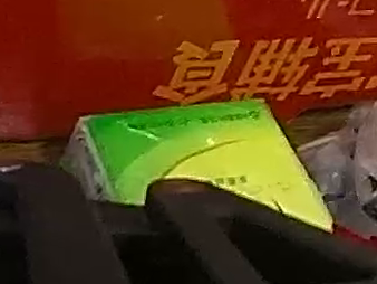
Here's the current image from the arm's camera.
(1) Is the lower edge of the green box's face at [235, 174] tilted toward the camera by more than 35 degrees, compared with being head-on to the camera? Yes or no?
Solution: yes
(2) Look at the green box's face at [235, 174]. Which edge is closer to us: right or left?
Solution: the left edge
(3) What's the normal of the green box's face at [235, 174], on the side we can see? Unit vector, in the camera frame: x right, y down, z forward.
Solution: x=0.28, y=-0.71, z=-0.65
